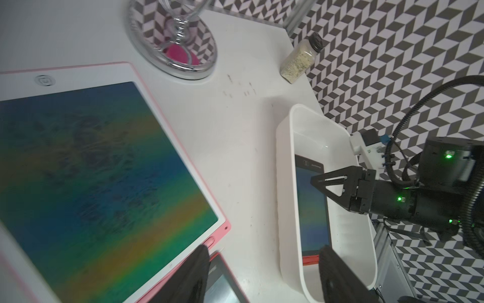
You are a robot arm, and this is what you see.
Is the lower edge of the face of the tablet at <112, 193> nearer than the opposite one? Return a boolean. True
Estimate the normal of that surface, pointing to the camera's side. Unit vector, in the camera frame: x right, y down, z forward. x=0.52, y=-0.32, z=-0.79
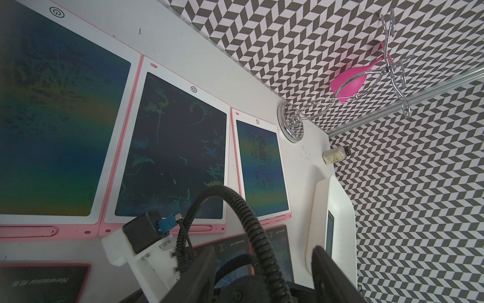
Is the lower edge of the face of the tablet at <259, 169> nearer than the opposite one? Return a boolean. True
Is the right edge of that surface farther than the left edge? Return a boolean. True
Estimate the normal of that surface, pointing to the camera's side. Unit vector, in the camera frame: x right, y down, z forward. x=0.66, y=-0.29, z=-0.69
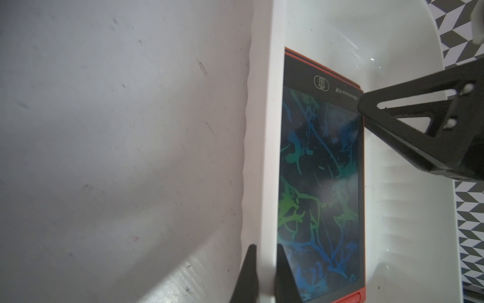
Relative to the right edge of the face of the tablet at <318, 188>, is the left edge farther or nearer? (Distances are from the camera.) Nearer
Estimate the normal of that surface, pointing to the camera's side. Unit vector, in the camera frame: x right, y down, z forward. x=0.35, y=-0.06, z=-0.93
